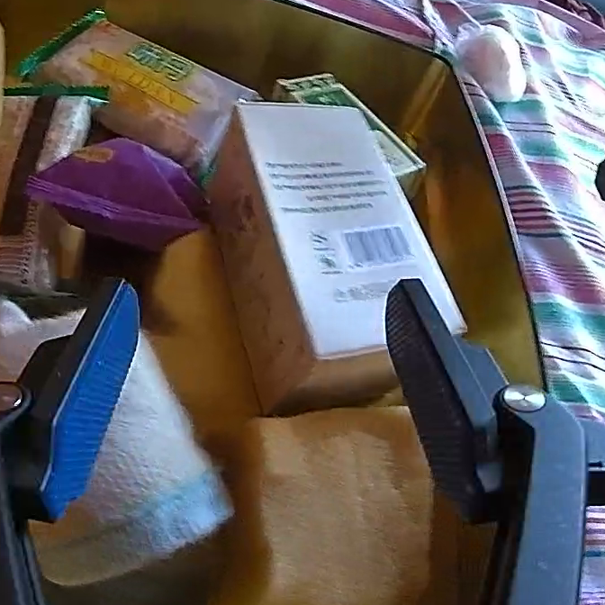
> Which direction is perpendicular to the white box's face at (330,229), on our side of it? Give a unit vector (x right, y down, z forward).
[0.31, -0.47, -0.83]
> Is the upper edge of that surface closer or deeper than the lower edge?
Deeper
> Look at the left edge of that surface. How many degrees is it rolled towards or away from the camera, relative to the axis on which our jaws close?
14 degrees towards
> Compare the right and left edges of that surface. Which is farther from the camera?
Right
